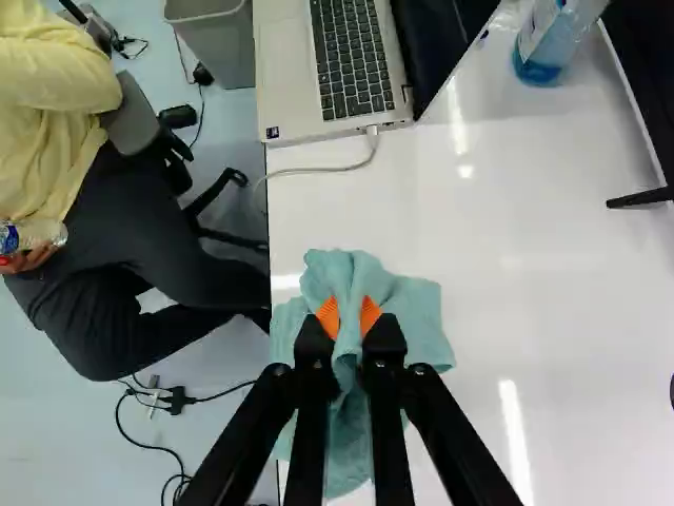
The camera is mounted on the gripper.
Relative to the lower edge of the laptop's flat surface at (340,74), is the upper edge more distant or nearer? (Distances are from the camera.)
more distant
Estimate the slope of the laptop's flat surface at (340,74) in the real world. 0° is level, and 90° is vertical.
1 deg
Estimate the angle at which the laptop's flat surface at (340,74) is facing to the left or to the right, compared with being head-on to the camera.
to the left by 8 deg
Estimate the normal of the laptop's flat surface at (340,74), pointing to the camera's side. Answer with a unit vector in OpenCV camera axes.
x=-0.11, y=-0.22, z=-0.97
